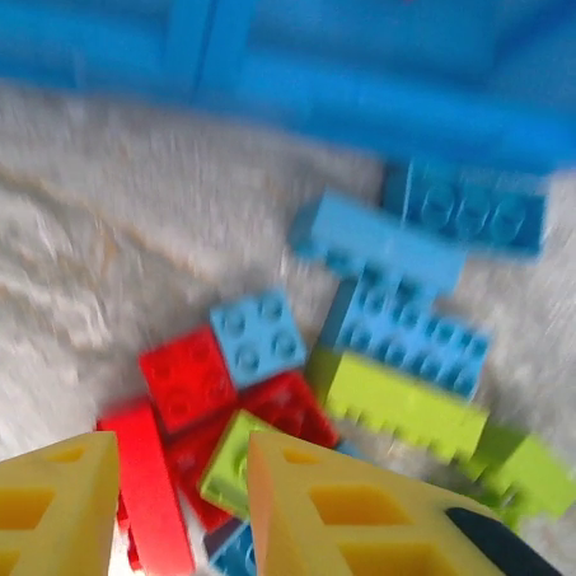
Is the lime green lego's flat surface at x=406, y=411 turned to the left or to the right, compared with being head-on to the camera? To the right.
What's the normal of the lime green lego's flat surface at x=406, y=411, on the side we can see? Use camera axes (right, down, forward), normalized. [0.30, -0.04, -0.95]
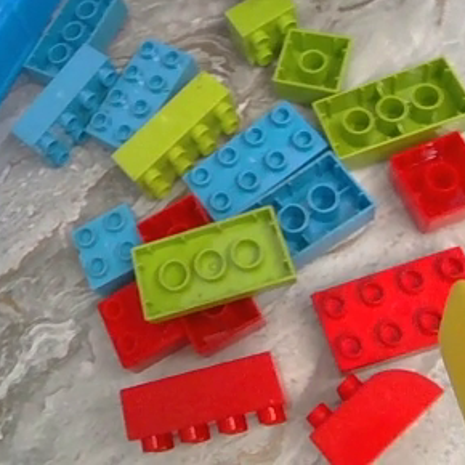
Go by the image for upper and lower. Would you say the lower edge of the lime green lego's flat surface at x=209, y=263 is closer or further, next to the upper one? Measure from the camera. Closer.
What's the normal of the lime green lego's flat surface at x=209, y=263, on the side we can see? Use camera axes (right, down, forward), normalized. [-0.17, -0.29, -0.94]
